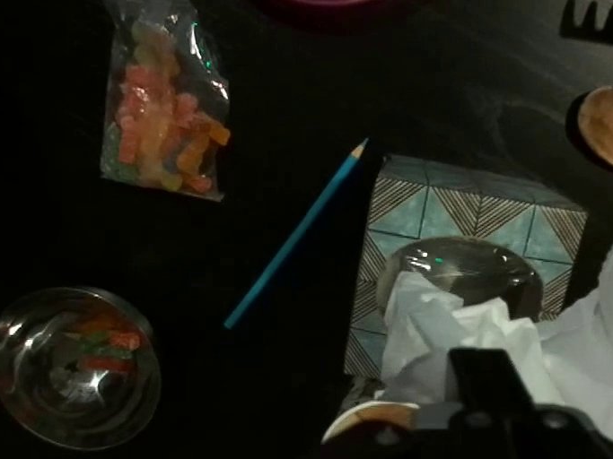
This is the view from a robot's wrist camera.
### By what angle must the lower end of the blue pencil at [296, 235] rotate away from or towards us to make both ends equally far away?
turn it 14 degrees towards us

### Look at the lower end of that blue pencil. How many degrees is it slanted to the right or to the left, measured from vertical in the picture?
37 degrees to the left

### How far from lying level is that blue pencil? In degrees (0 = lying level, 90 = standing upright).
1 degree

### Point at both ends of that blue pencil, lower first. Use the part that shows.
[227, 328] and [367, 139]

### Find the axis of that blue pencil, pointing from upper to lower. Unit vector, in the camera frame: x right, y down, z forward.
x=-0.59, y=0.78, z=0.23

